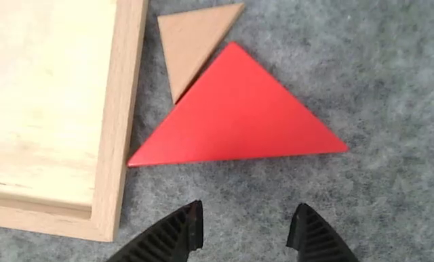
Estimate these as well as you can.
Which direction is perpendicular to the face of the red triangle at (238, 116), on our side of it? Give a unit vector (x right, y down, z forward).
x=0.02, y=0.04, z=-1.00
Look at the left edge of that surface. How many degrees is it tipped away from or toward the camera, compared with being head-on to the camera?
5 degrees toward
